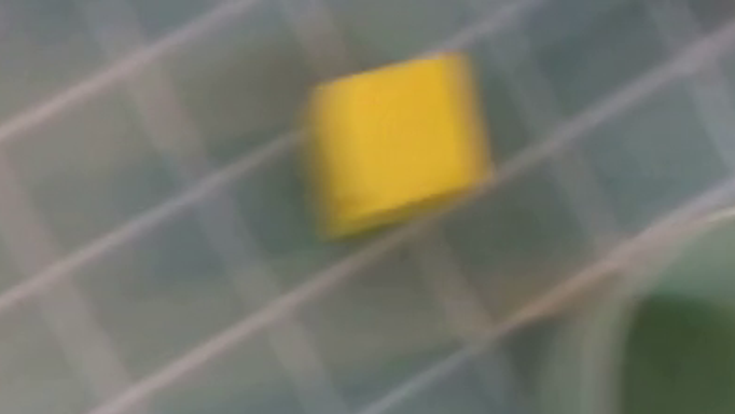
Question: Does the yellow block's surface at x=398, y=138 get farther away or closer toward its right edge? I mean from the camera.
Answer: farther away

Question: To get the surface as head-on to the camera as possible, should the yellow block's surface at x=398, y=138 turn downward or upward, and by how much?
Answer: turn it 16° downward

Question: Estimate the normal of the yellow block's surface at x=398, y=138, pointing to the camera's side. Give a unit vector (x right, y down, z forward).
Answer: [0.18, -0.21, -0.96]

